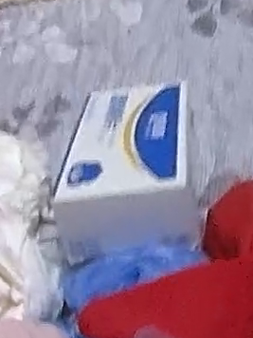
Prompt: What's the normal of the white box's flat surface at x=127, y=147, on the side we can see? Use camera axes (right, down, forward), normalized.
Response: [-0.19, -0.85, -0.49]

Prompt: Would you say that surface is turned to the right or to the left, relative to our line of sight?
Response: left

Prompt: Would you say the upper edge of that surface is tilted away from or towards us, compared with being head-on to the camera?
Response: away

